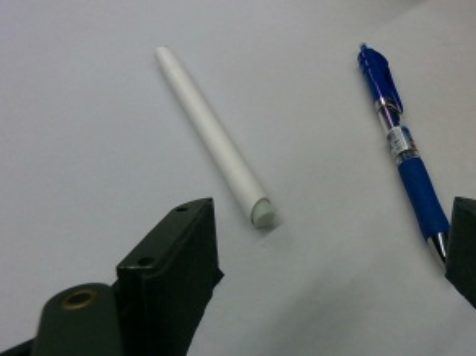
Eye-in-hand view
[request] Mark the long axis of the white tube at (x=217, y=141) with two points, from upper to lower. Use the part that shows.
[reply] (x=159, y=47) and (x=269, y=224)
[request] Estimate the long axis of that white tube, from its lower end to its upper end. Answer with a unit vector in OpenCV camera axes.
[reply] x=-0.40, y=-0.66, z=0.63
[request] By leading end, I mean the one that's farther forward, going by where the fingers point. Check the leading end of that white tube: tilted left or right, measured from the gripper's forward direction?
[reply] Left
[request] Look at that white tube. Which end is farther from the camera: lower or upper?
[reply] Upper
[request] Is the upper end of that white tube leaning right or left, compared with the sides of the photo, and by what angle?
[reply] Left by 32°
